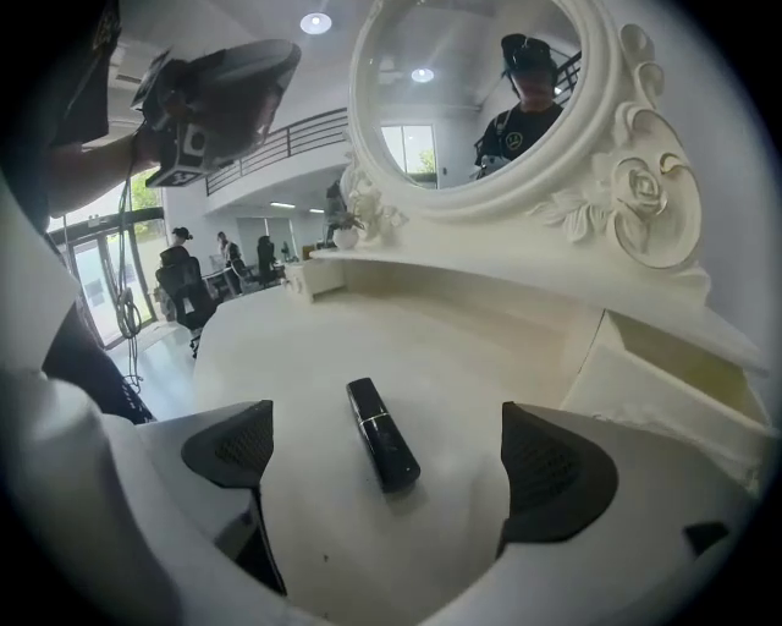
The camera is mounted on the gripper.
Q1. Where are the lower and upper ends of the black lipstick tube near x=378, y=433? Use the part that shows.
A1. x=406, y=488 and x=355, y=380

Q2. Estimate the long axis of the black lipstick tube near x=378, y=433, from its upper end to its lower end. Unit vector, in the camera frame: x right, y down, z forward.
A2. [0.42, 0.40, -0.81]

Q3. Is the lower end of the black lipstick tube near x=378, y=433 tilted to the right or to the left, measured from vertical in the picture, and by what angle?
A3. 25° to the right

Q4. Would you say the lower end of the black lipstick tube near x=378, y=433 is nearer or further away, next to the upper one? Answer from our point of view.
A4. nearer

